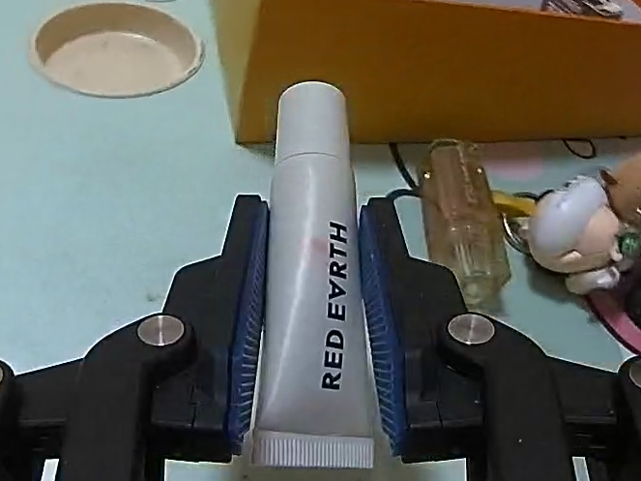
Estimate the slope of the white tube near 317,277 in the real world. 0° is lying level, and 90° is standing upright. 7 deg
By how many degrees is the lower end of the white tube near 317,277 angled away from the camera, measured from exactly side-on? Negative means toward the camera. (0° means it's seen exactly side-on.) -33
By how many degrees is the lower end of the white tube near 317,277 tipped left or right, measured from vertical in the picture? right by 1 deg
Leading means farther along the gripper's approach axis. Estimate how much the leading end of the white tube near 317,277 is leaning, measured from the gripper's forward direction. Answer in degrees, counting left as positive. 0
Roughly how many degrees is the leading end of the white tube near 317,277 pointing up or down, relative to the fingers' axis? up by 25 deg
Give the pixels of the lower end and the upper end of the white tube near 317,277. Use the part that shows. 318,470 and 315,82
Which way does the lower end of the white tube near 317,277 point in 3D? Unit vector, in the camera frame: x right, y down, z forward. x=0.01, y=0.84, z=-0.55
